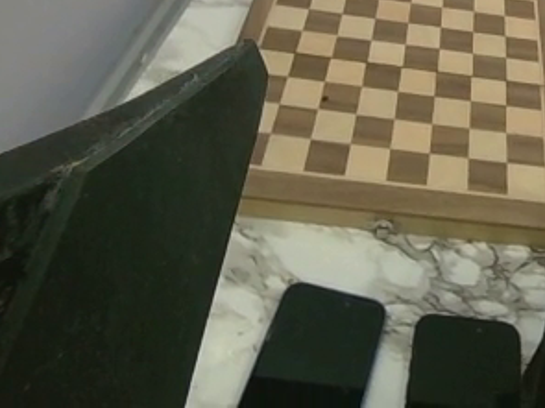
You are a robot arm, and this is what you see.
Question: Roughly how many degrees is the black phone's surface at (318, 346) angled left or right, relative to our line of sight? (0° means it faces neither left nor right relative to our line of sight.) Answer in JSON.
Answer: {"direction": "none", "degrees": 0}

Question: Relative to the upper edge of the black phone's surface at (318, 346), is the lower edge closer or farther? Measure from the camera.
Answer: closer

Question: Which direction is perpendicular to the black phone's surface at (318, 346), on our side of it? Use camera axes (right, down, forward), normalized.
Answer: (-0.04, -0.56, -0.83)

